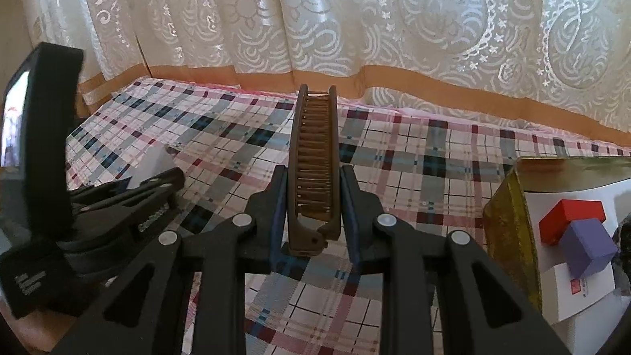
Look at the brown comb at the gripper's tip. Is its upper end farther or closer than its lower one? Farther
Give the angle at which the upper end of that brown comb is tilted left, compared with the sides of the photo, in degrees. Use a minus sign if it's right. -1
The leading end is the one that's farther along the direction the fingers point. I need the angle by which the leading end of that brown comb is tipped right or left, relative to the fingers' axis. 1 degree right
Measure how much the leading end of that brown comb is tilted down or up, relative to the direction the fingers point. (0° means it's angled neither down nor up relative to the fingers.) 34 degrees up
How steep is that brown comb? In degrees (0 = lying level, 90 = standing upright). 14 degrees
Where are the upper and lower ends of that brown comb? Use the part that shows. (x=315, y=84) and (x=312, y=256)
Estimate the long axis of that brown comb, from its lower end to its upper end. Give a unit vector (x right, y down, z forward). [0.01, -0.91, 0.43]
